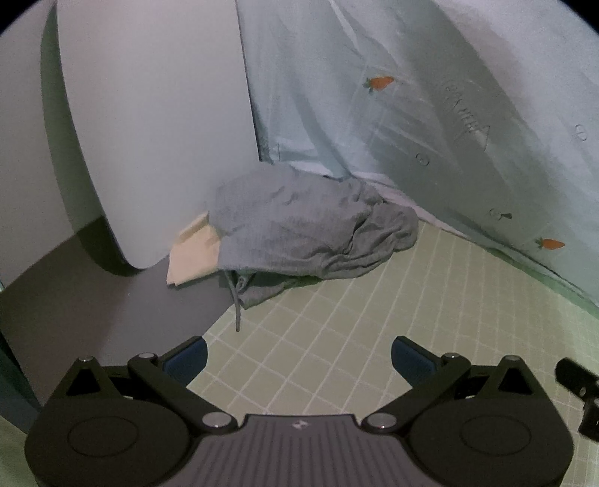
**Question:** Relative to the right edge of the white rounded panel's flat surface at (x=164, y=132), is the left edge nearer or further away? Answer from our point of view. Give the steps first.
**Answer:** Normal (right, down, forward): (0.82, 0.24, -0.52)
Result: Nearer.

